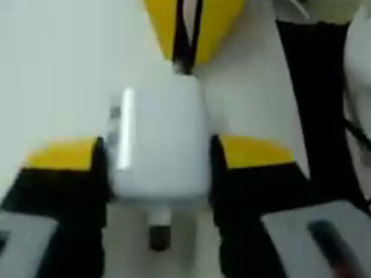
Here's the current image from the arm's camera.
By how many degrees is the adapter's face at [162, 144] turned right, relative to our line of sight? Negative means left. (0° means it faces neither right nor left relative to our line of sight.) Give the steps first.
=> Normal (right, down, forward): [0.09, -0.49, -0.87]
Result: 3
